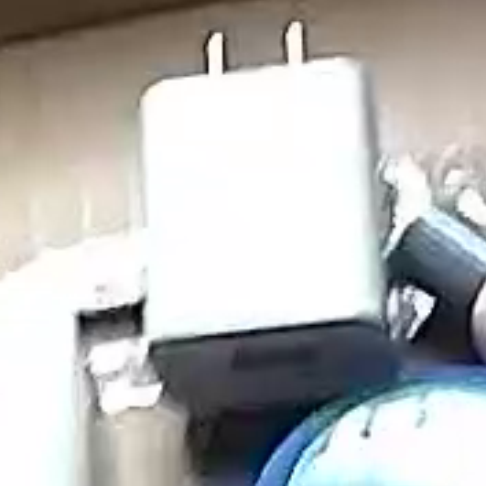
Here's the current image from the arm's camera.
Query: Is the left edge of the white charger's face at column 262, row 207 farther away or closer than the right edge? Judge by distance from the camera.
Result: Farther away
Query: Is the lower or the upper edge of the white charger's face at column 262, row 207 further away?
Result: Upper
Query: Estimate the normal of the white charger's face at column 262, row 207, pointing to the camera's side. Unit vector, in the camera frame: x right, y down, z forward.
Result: (-0.22, -0.55, -0.80)
